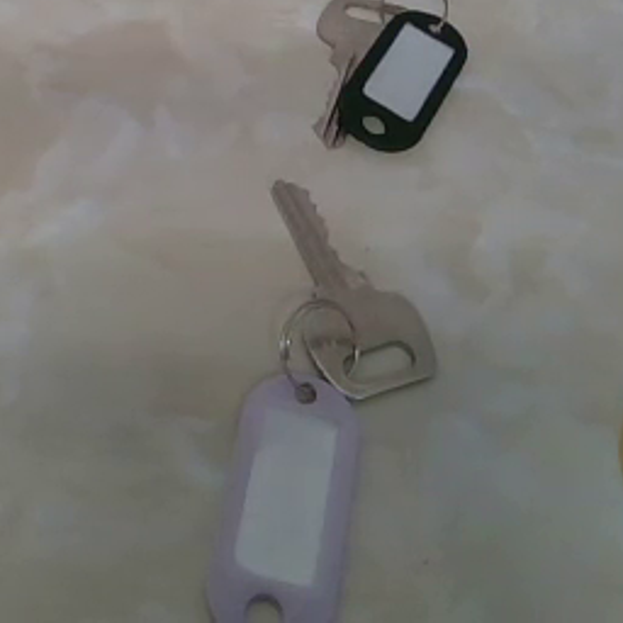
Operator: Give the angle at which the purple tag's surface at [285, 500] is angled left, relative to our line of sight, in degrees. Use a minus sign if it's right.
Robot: -7
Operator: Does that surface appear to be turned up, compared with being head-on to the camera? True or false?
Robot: true
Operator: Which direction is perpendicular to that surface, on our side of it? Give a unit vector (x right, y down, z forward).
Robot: [0.14, -0.49, -0.86]
